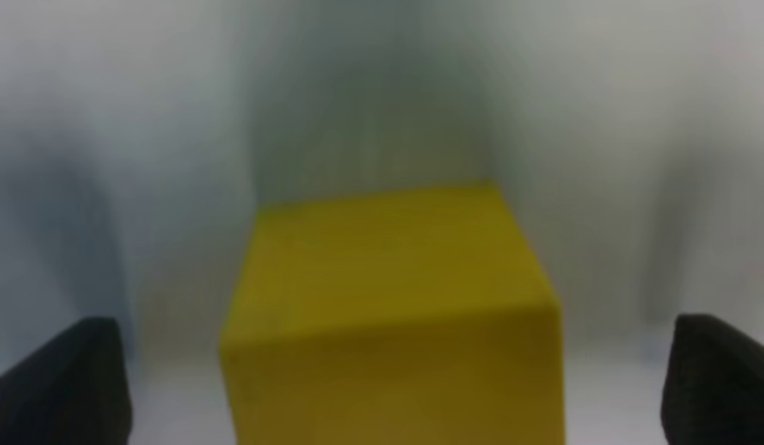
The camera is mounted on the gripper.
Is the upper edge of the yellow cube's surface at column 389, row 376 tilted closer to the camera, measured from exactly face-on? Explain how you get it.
Normal (right, down, forward): x=0.06, y=0.34, z=-0.94
Result: yes
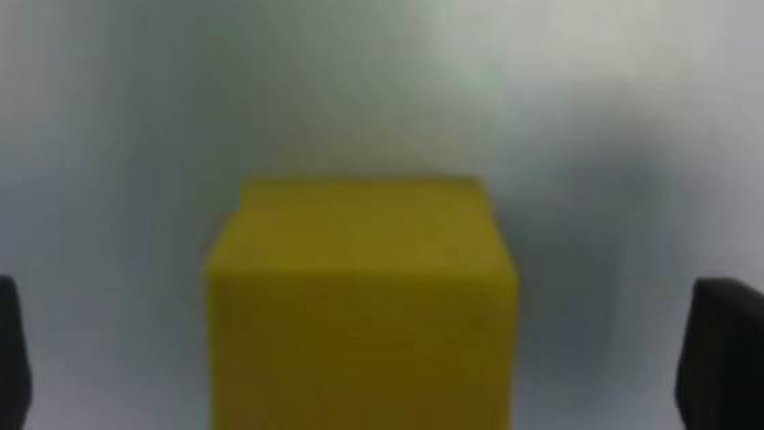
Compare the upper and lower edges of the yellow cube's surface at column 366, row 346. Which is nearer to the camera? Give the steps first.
Normal (right, down, forward): x=-0.05, y=0.37, z=-0.93
Result: upper
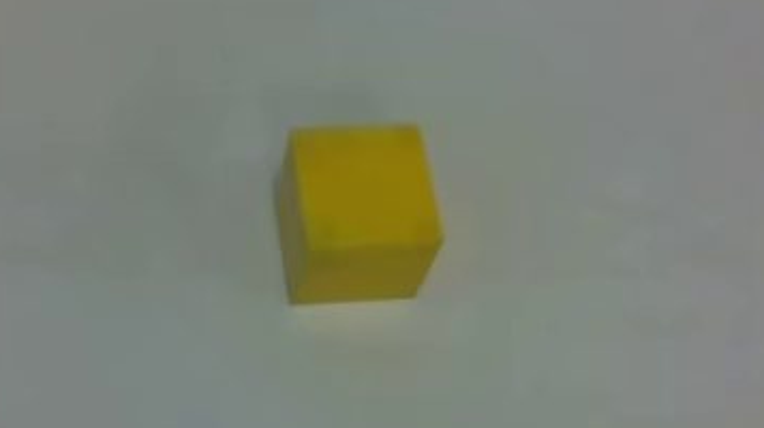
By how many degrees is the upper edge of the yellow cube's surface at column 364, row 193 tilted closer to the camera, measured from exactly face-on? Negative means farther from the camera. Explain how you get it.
Normal (right, down, forward): x=0.17, y=-0.48, z=-0.86
Result: -30
